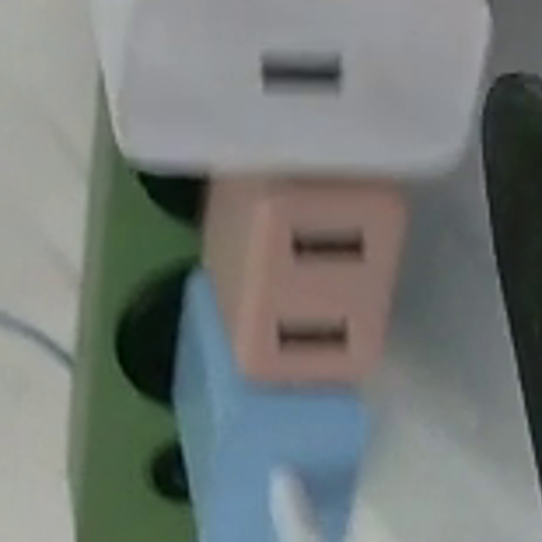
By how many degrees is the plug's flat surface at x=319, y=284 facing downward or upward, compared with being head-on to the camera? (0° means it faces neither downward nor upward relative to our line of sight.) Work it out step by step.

Normal (right, down, forward): x=0.14, y=0.59, z=-0.79
Result: 38 deg down

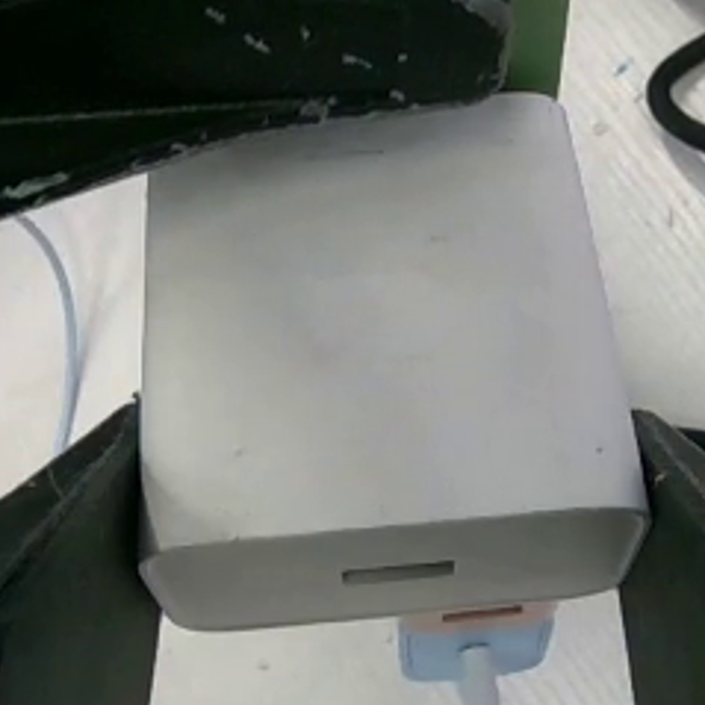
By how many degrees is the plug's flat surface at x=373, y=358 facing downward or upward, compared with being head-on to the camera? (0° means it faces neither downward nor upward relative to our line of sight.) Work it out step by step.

Normal (right, down, forward): x=-0.07, y=-0.43, z=-0.90
Result: 25 deg up

